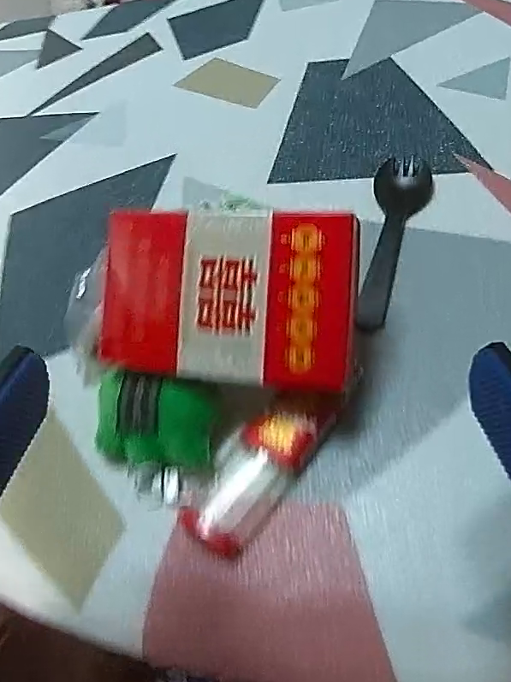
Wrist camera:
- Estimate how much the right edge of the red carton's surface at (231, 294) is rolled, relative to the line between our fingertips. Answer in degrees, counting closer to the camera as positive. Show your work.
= Normal (right, down, forward): x=-0.28, y=0.06, z=-0.96
Line between the fingertips: x=1.00, y=0.00, z=-0.01
Result: 16
